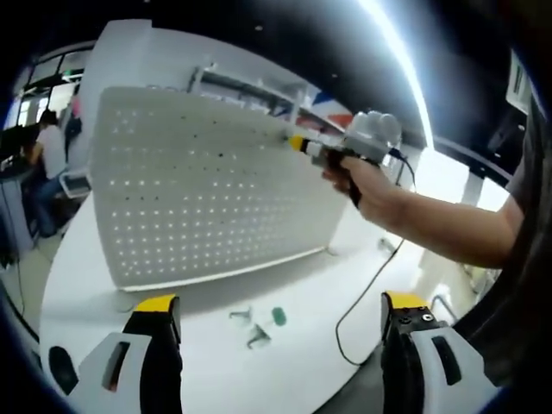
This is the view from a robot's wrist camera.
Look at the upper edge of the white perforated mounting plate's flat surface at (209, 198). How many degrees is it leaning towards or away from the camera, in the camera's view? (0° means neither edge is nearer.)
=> 24° towards
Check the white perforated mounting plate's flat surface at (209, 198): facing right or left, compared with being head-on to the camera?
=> Right
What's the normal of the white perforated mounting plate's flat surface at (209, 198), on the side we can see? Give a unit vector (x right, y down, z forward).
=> [0.60, 0.42, -0.68]
